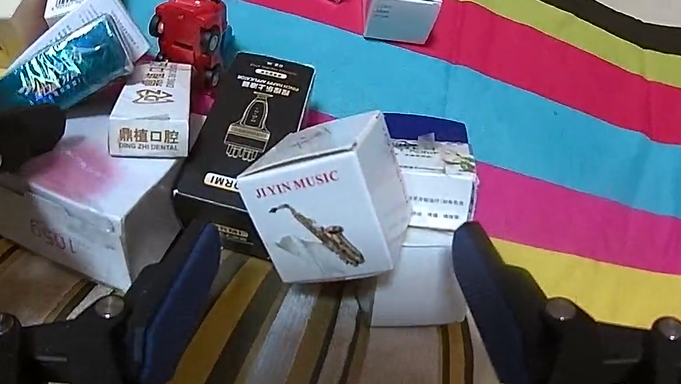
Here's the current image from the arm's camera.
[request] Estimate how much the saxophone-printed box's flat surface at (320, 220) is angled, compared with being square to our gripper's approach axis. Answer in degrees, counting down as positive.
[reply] 0
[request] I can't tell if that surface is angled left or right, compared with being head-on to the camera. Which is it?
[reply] left
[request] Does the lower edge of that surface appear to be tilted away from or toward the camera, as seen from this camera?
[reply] away from the camera
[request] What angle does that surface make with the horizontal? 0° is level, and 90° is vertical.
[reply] 51°
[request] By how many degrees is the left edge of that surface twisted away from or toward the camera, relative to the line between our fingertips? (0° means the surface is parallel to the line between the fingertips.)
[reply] 15° away from the camera
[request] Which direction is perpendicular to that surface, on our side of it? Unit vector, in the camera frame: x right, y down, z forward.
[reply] [-0.24, 0.41, -0.88]
